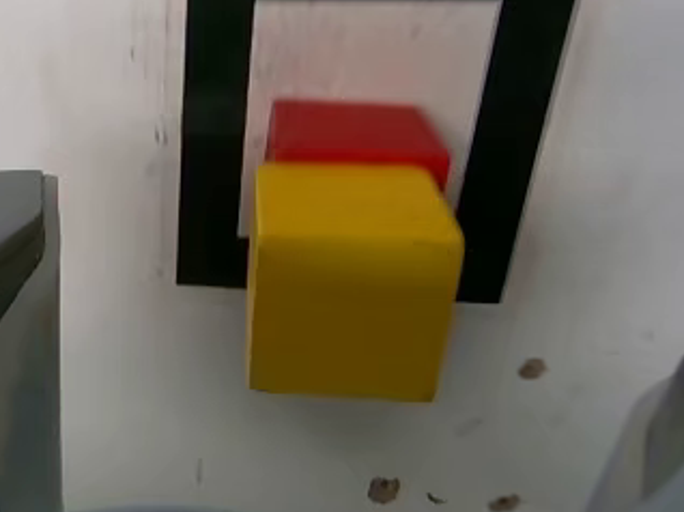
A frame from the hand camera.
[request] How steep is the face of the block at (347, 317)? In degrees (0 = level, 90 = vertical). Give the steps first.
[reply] Normal (right, down, forward): x=0.09, y=0.44, z=-0.90
Up: x=0.10, y=0.45, z=-0.89
Result: 1 degree.
